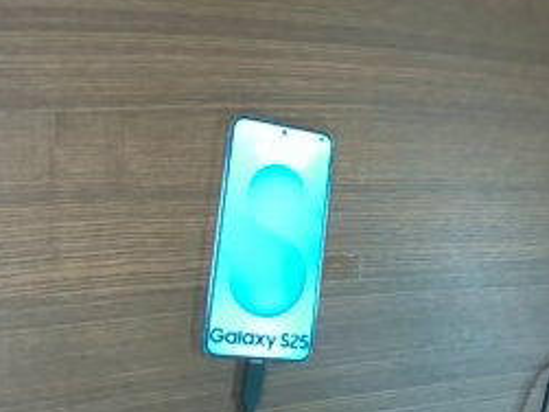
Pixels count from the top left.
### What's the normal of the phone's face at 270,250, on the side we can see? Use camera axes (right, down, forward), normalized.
(0.35, -0.07, -0.93)

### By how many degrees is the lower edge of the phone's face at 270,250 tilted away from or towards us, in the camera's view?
towards by 1°

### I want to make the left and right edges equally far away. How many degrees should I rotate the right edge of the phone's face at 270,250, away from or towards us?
turn it towards us by 20°

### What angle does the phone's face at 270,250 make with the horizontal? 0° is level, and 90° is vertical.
1°

